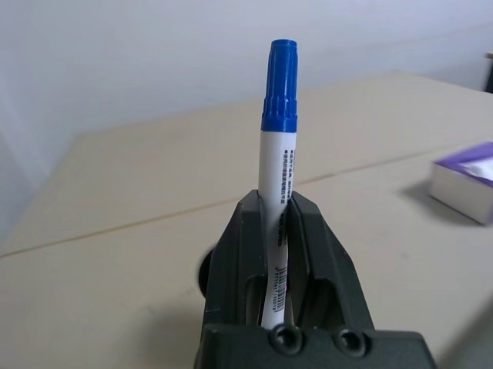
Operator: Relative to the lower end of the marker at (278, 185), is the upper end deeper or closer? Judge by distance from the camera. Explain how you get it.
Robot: Ends: upper (278, 40); lower (276, 329)
Axis, lower to upper (right, down, forward): [-0.01, -0.99, -0.14]
Result: Closer
